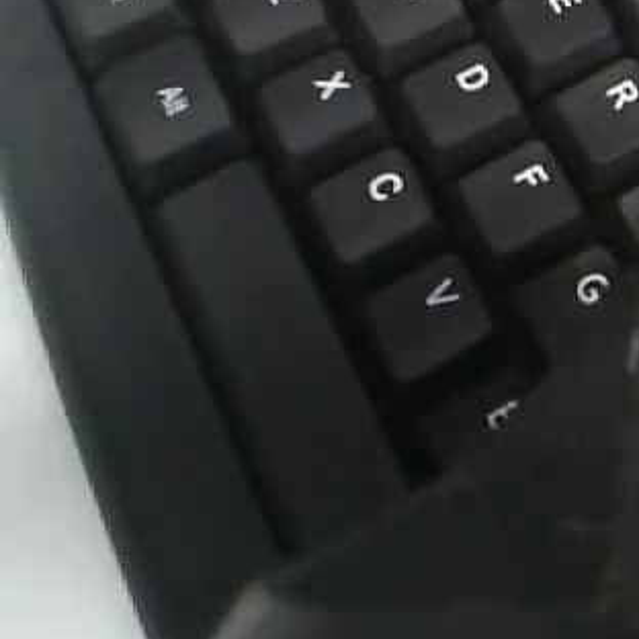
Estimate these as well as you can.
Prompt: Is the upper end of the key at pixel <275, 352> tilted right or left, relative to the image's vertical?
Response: left

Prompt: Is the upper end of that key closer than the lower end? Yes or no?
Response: no

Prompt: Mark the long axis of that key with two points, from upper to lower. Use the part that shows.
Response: <202, 177> and <348, 531>

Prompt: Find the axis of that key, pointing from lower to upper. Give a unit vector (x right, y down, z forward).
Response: x=-0.39, y=-0.87, z=0.29

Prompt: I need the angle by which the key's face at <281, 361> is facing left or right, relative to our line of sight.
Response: left by 21°

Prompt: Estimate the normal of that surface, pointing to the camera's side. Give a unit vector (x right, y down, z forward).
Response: x=-0.33, y=-0.16, z=-0.93

